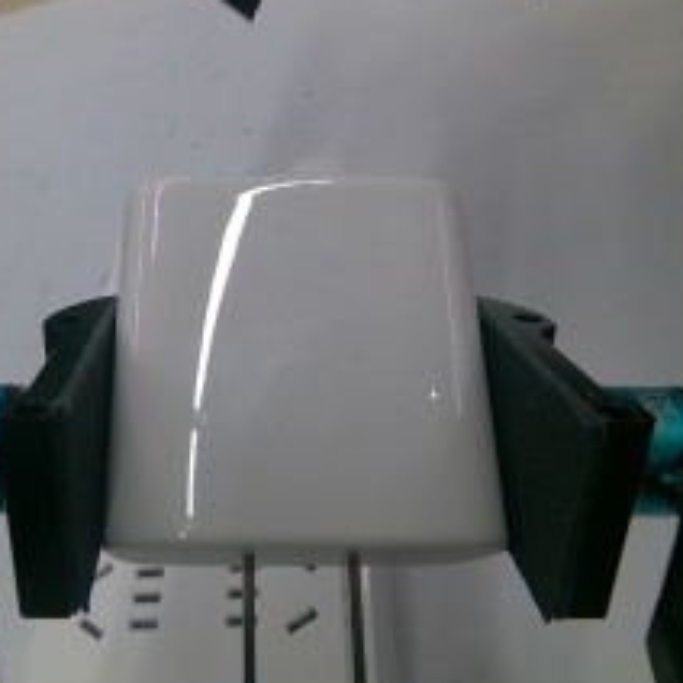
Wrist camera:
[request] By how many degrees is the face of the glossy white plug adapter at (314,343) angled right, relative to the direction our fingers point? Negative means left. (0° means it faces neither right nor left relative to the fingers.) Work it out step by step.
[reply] Normal (right, down, forward): [0.18, -0.40, -0.90]
Fingers: [-0.15, -0.30, 0.94]
Result: 3
